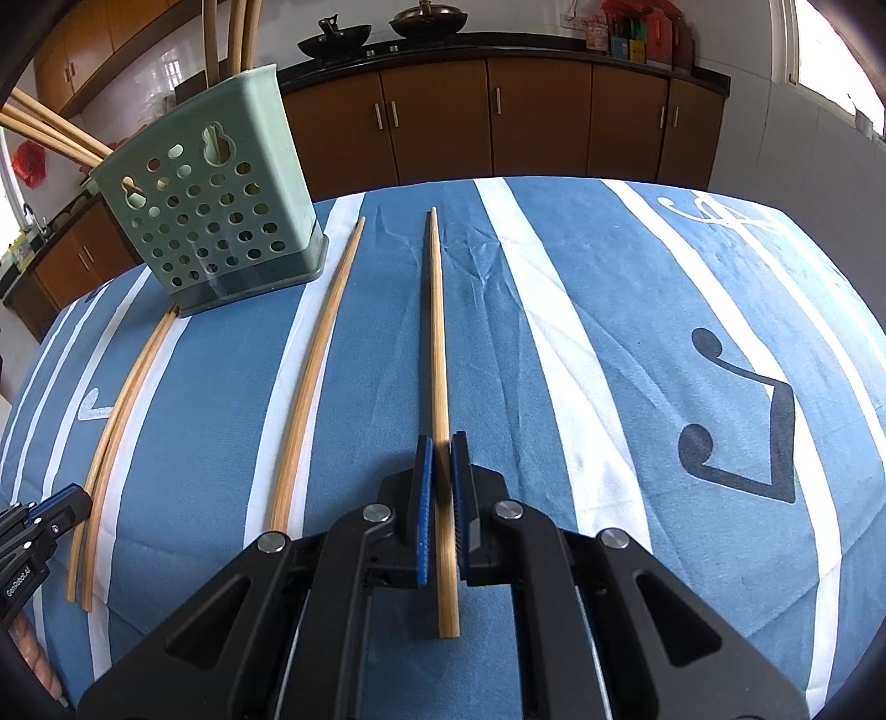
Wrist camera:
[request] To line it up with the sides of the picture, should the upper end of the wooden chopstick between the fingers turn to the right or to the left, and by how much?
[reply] Turn it right by 2 degrees.
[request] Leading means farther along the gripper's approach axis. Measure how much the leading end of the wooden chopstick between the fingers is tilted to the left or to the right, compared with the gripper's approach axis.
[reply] Left by 2 degrees.
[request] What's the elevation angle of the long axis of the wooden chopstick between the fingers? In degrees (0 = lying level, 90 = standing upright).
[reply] 1 degree.
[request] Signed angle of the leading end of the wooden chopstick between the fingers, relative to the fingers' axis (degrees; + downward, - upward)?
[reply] -36
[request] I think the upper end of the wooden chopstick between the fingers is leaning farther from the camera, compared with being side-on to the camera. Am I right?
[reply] Yes.
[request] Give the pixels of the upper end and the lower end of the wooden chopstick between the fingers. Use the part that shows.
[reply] column 433, row 207 and column 449, row 638
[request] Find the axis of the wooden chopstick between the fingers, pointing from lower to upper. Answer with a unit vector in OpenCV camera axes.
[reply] [-0.03, -0.77, 0.64]
